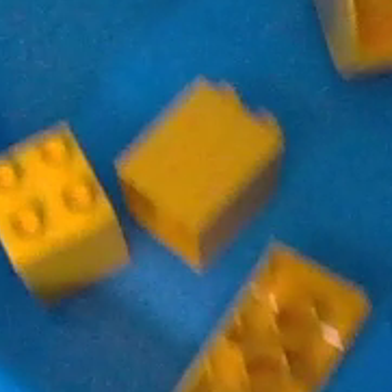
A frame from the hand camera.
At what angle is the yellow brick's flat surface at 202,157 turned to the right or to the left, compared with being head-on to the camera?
1° left

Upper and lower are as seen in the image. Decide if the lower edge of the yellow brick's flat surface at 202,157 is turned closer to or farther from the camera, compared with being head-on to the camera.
closer

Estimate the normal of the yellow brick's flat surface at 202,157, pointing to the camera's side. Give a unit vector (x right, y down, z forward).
x=-0.02, y=-0.41, z=-0.91

